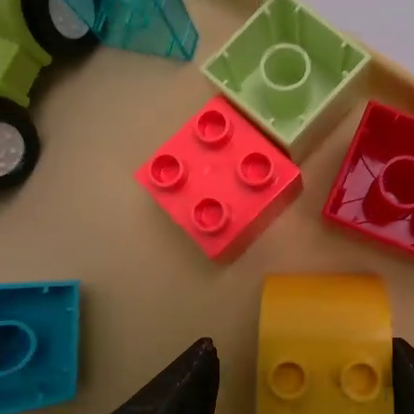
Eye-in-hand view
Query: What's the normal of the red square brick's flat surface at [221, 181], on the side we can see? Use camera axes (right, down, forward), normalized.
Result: x=-0.27, y=-0.09, z=-0.96
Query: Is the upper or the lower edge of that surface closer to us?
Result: Lower
